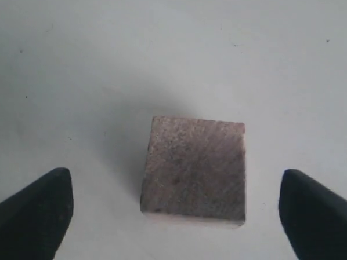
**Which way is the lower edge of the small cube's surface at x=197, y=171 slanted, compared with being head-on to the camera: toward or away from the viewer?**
toward the viewer

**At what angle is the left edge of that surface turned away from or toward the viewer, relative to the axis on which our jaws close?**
7 degrees away from the viewer

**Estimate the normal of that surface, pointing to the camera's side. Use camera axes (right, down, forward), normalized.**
x=-0.09, y=-0.38, z=-0.92

